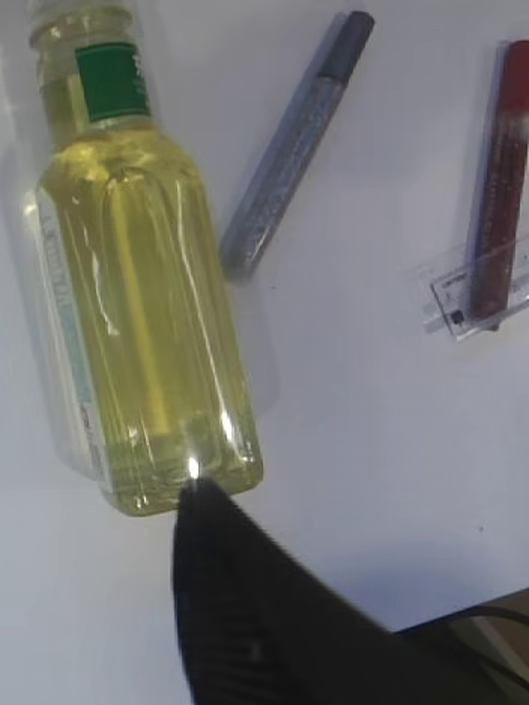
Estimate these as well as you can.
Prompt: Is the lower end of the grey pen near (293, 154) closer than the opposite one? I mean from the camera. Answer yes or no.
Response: Yes

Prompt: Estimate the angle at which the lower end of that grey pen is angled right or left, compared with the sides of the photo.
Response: 28° left

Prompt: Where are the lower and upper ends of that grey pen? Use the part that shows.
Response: (228, 278) and (366, 13)

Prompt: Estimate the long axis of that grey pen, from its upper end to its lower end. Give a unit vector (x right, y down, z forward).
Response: [-0.44, 0.89, -0.10]

